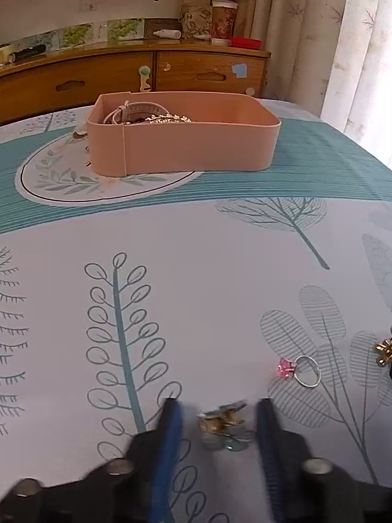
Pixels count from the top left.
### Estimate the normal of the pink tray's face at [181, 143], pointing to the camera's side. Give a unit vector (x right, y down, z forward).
[0.16, 0.70, -0.70]

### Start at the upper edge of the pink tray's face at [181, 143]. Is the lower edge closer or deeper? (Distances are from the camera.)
deeper

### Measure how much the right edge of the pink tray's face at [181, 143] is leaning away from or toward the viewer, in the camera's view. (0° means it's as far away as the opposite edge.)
away from the viewer by 7°

